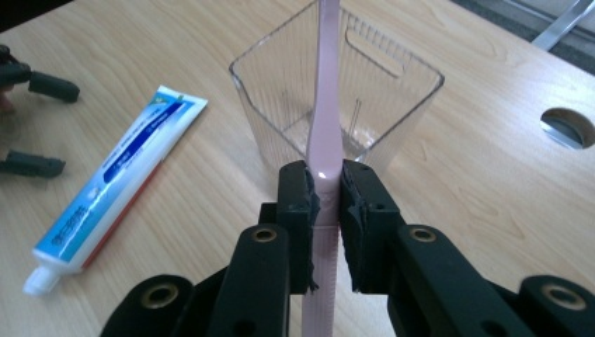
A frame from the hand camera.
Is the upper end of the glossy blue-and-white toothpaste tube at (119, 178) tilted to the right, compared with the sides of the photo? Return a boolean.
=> true
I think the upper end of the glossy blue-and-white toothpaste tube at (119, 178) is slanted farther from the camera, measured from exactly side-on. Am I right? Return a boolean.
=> true
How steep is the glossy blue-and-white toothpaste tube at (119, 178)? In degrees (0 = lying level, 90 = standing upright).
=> 6°
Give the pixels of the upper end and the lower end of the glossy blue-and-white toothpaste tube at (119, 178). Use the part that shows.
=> (190, 88) and (29, 293)
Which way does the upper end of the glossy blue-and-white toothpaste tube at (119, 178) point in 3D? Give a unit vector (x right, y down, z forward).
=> [0.34, -0.79, 0.51]
